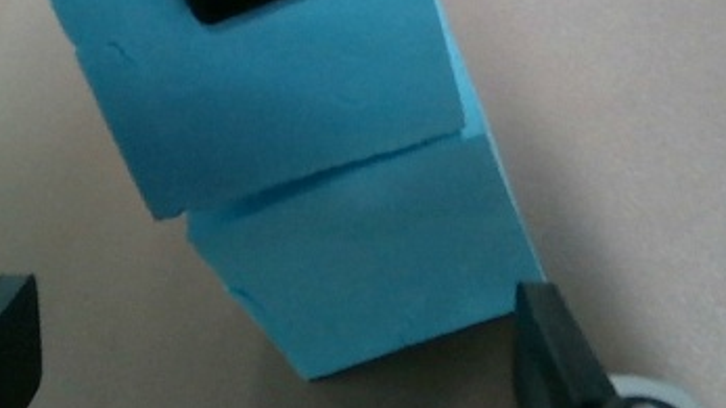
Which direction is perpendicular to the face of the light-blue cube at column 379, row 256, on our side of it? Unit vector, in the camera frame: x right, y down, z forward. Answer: [0.14, 0.74, -0.66]
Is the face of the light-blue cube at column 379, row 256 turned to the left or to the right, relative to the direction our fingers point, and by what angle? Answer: 7 deg right
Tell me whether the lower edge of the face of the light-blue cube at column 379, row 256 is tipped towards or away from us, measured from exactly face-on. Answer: Away
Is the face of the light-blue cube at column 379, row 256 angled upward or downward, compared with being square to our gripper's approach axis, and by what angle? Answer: 28 deg down
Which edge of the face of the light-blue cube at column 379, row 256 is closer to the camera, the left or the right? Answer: Left
